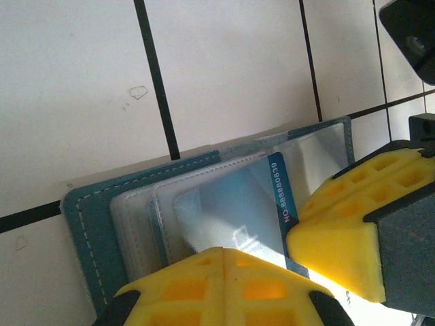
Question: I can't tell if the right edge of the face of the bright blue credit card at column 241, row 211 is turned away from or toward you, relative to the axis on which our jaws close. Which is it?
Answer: Away from me.

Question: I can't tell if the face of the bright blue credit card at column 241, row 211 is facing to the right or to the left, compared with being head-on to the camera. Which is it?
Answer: To the right.

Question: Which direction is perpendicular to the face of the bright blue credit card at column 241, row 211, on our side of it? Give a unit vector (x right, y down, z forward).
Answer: (0.58, -0.03, -0.81)

